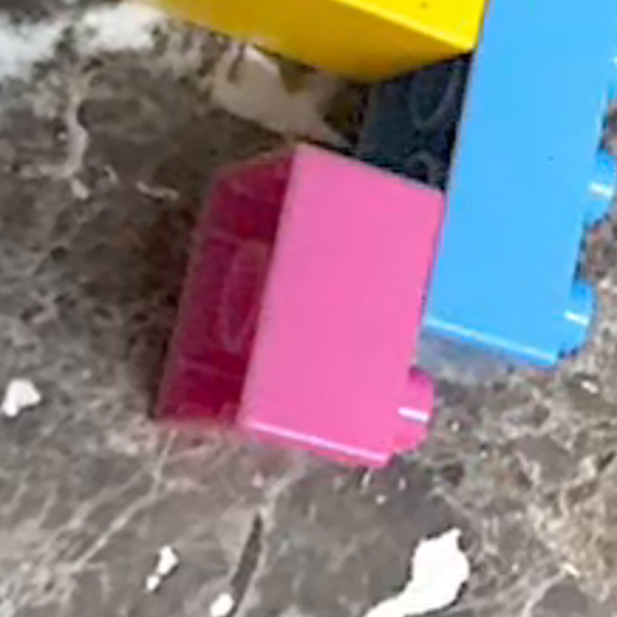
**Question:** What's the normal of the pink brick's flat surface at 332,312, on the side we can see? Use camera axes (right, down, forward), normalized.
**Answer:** (0.29, -0.05, -0.96)

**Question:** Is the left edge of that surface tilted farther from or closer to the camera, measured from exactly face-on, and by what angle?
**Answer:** closer by 17°

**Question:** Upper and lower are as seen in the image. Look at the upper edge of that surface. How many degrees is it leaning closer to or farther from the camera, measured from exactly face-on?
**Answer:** farther by 3°

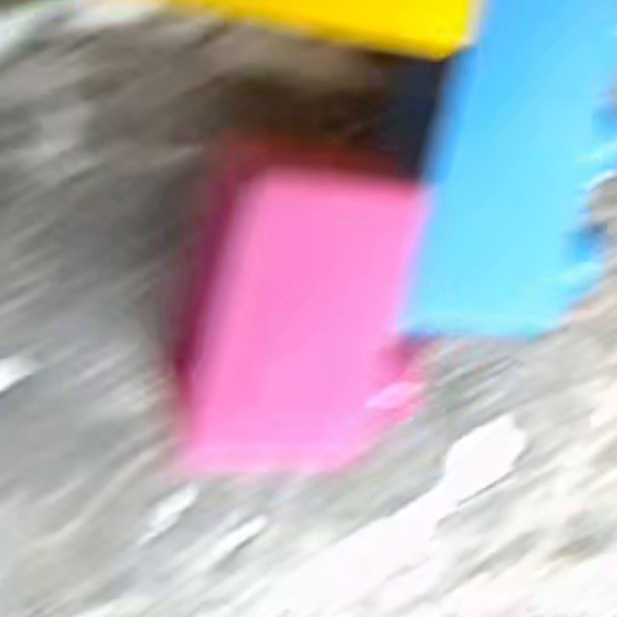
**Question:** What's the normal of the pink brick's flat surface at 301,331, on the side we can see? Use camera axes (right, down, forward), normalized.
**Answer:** (0.07, 0.25, -0.97)

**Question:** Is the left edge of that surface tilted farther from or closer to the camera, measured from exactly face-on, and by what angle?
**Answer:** closer by 4°

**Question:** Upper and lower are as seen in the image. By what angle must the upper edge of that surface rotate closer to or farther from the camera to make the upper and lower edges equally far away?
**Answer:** turn it farther from the camera by 15°

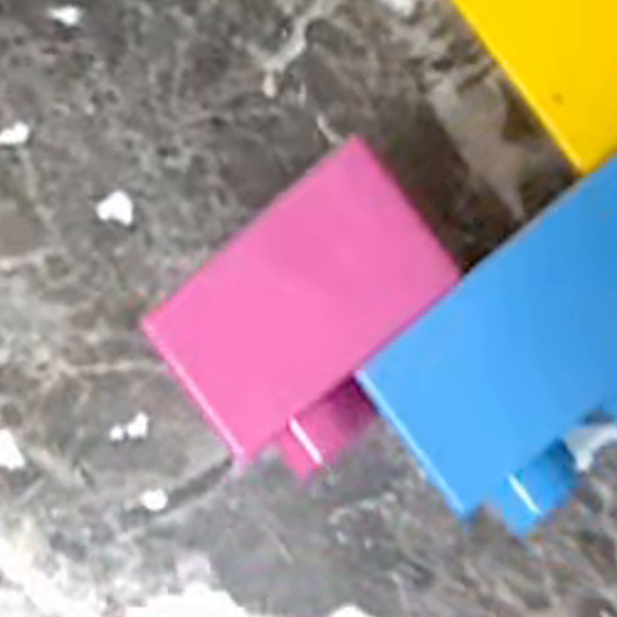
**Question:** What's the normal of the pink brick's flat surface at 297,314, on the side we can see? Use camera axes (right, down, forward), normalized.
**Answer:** (-0.16, 0.01, -0.99)

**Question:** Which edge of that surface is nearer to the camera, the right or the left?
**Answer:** right

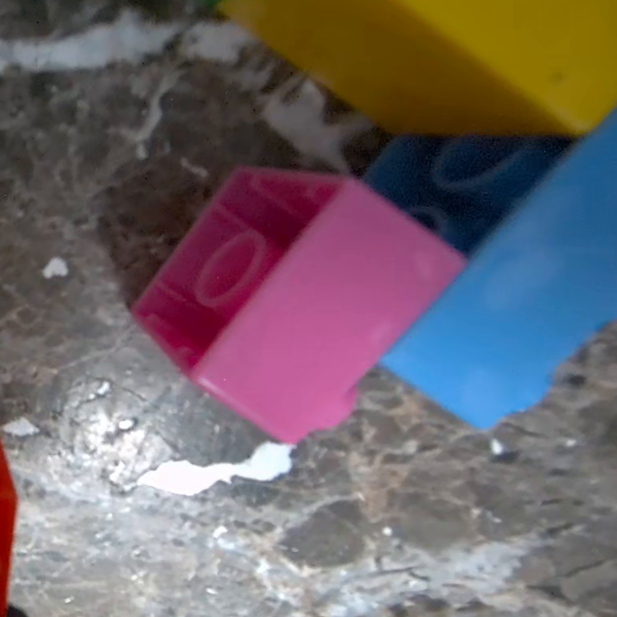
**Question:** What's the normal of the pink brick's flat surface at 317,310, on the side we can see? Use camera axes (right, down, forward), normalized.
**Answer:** (0.48, 0.28, -0.83)

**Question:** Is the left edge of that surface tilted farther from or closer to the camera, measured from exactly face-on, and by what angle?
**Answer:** closer by 31°

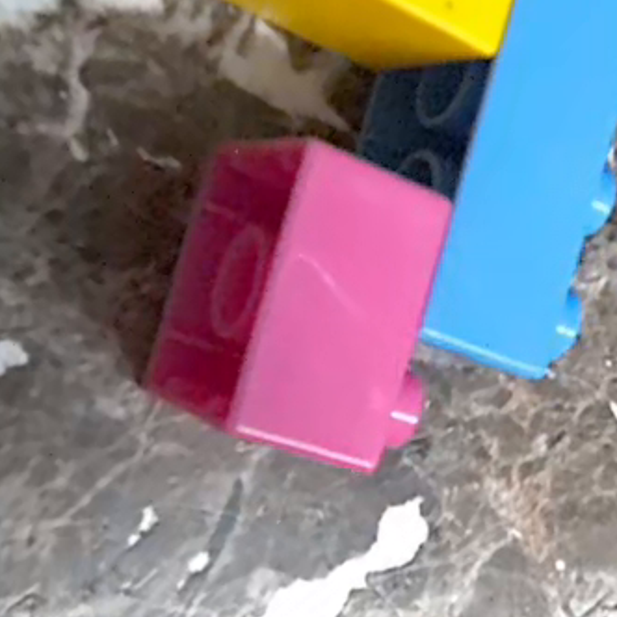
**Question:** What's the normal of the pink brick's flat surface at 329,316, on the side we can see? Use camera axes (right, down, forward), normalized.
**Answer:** (0.33, 0.08, -0.94)

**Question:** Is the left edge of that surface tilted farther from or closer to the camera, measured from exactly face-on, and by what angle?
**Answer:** closer by 20°

